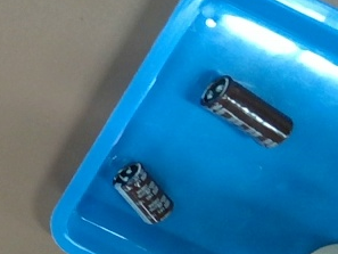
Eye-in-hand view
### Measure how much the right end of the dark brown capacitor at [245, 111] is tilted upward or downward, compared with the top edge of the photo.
34 deg down

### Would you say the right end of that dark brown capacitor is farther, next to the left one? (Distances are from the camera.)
yes

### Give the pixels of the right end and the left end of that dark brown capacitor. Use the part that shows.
[286, 138] and [208, 86]

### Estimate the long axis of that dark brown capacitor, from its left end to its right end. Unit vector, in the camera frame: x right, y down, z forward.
[0.76, 0.54, 0.37]

